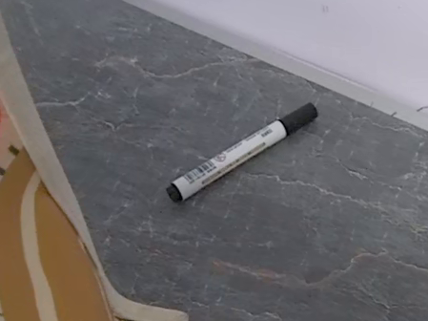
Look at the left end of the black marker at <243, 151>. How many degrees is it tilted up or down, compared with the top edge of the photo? 31 degrees down.
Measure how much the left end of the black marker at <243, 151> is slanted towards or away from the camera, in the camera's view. 22 degrees towards.
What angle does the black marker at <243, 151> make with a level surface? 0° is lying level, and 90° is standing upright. 0 degrees.
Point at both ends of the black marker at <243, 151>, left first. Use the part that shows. <168, 195> and <315, 108>
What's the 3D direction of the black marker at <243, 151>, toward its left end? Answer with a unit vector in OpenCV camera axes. (-0.82, 0.47, -0.33)
